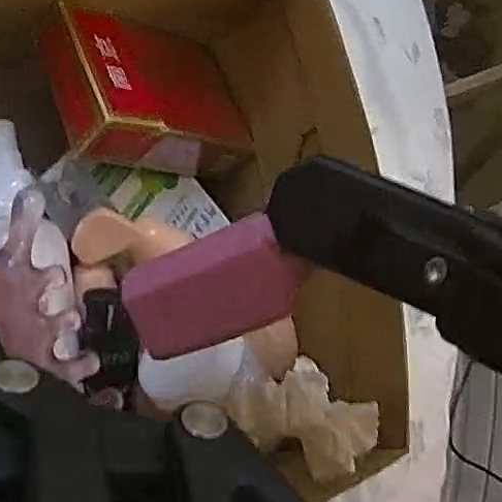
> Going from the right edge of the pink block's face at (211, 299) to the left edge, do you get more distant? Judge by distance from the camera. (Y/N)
Y
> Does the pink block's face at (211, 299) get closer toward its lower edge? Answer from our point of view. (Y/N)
N
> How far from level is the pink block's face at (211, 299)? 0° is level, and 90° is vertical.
64°
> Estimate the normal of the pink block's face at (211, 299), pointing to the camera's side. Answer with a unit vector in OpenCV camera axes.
(-0.16, 0.43, -0.89)
